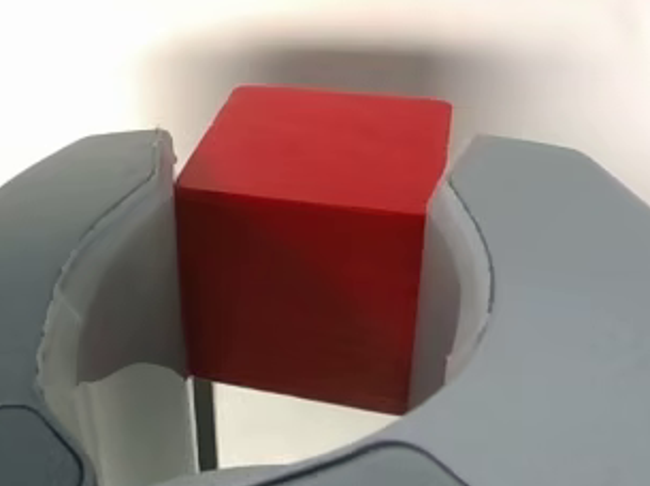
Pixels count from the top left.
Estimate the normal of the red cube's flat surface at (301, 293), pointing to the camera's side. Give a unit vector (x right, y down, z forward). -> (-0.12, 0.49, -0.86)
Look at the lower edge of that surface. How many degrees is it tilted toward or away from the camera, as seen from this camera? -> 33 deg away.
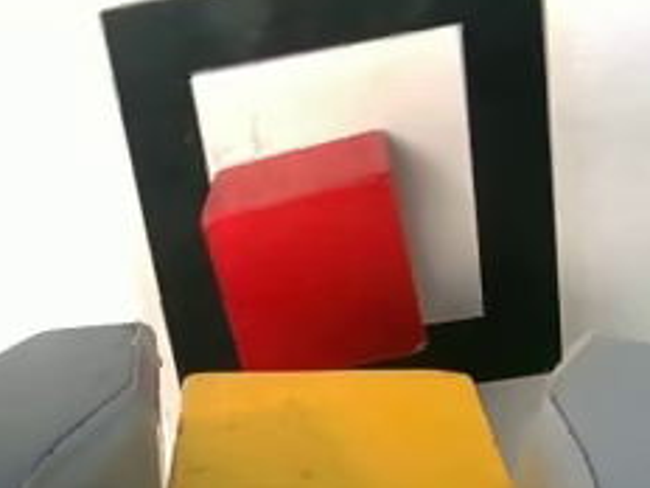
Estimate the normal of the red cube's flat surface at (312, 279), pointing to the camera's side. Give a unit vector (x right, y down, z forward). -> (0.02, 0.29, -0.96)
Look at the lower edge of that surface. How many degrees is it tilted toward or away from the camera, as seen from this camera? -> 19 deg away.
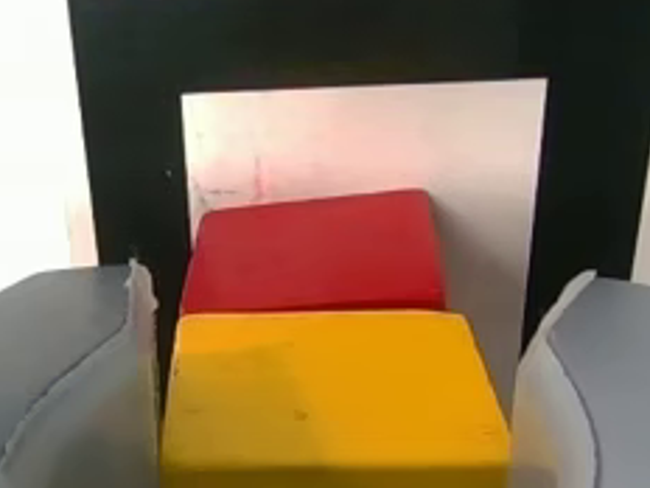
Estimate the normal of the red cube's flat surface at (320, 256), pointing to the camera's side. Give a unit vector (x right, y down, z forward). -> (-0.07, -0.89, -0.45)
